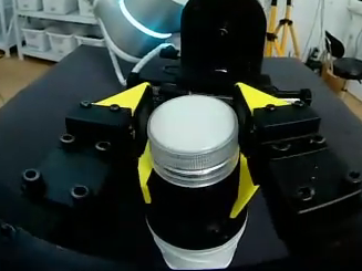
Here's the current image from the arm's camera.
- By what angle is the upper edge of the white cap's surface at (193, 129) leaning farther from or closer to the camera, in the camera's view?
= 39 degrees farther.
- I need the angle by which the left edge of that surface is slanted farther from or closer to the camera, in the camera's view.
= 1 degree farther.
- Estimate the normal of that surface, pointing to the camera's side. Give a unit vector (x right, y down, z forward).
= x=-0.04, y=-0.61, z=-0.79
